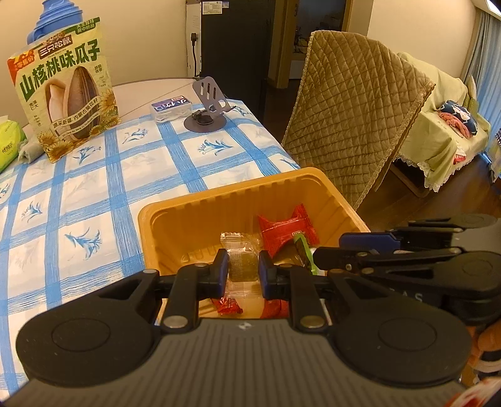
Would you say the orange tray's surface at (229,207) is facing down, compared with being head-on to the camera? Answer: yep
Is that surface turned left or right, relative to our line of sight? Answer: right
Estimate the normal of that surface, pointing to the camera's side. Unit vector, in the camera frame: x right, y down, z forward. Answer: x=0.41, y=0.50, z=-0.76
